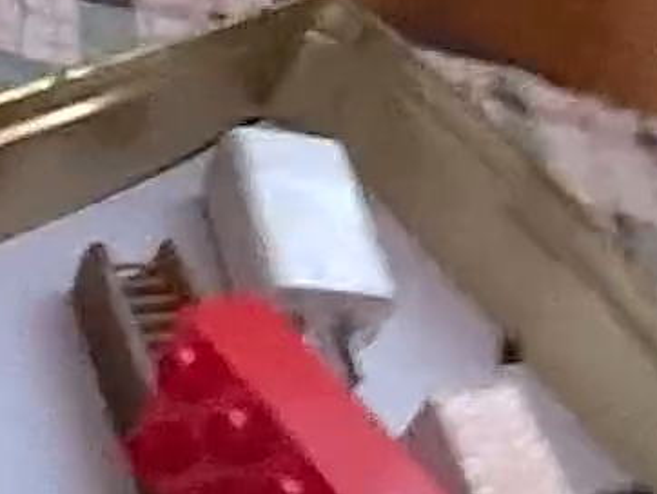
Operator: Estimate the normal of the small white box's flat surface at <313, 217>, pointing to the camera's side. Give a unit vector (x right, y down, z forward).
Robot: x=0.47, y=-0.63, z=-0.61
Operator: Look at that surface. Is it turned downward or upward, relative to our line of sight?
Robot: Up
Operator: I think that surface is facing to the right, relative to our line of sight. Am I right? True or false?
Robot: True
